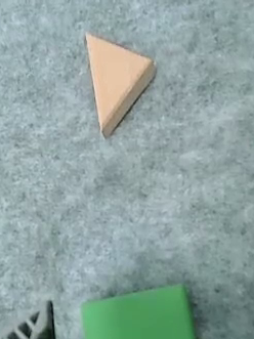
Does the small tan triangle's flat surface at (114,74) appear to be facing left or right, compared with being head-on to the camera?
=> Left
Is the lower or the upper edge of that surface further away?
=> The upper edge
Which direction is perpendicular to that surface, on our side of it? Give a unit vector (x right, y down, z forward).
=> [-0.31, -0.40, -0.86]
